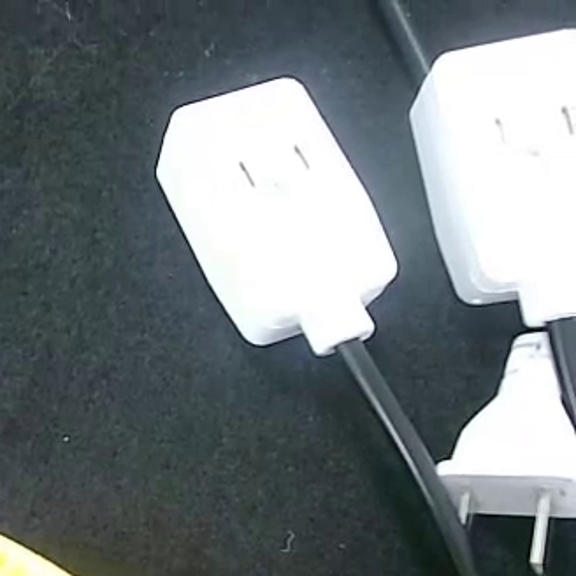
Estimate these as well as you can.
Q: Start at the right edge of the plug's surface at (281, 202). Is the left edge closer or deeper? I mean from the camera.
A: Closer
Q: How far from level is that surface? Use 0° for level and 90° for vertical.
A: 4°
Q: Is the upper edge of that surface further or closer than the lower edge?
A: Further
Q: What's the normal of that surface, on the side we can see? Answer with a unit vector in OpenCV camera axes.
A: x=0.34, y=-0.35, z=-0.87
